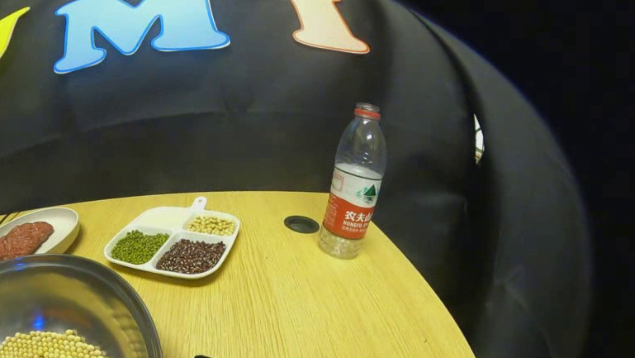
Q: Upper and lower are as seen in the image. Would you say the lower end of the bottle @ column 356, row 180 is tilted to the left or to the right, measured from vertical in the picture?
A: To the left
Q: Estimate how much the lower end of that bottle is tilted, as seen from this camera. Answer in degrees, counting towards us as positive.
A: -4
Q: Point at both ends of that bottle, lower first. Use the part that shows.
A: column 335, row 256 and column 366, row 103
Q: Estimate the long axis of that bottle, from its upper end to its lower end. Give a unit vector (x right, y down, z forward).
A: x=-0.19, y=0.98, z=0.09
